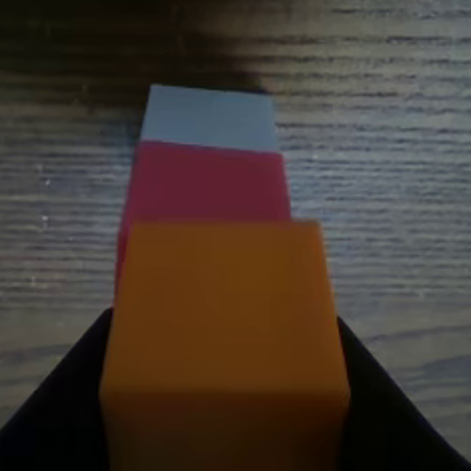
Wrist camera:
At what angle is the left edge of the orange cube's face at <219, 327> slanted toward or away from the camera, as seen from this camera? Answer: 4° toward the camera
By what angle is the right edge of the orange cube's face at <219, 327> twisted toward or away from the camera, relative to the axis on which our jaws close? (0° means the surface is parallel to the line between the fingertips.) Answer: 2° away from the camera
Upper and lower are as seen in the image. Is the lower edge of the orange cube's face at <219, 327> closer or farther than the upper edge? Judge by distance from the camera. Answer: closer
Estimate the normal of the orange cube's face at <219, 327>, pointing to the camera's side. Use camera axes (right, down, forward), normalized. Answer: x=0.08, y=-0.64, z=-0.76
